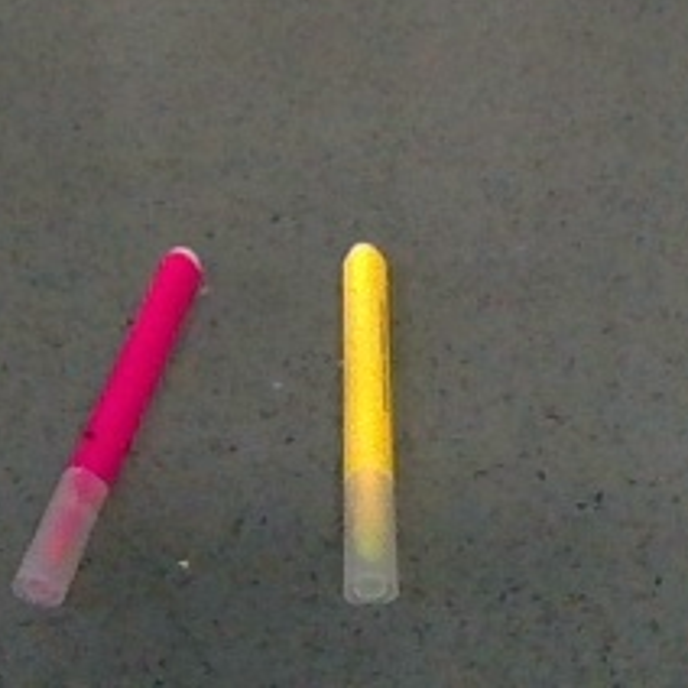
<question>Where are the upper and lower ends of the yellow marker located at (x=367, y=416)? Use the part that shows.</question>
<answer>(x=363, y=244) and (x=371, y=602)</answer>
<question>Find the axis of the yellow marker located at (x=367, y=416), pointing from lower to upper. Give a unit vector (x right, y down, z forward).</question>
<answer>x=-0.01, y=-0.77, z=0.64</answer>
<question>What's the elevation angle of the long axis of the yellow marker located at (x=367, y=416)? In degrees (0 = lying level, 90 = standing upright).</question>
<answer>4°.</answer>
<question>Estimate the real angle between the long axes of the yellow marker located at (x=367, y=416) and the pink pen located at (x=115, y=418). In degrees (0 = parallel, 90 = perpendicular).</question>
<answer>14°.</answer>
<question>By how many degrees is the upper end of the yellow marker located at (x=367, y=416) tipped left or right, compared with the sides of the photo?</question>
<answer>1° left.</answer>
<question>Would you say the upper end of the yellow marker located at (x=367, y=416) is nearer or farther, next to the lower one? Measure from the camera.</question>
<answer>Farther.</answer>
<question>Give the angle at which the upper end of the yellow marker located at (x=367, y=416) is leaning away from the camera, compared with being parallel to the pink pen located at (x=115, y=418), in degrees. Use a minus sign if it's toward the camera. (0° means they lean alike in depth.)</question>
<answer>0</answer>
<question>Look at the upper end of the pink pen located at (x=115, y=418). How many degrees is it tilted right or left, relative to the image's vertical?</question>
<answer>25° right.</answer>
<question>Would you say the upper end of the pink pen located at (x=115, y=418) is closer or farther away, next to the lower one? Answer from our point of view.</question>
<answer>Farther away.</answer>
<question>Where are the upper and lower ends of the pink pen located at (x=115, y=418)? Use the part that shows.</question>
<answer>(x=192, y=252) and (x=29, y=602)</answer>
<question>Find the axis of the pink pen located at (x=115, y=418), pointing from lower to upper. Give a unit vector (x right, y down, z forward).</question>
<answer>x=0.23, y=-0.74, z=0.63</answer>
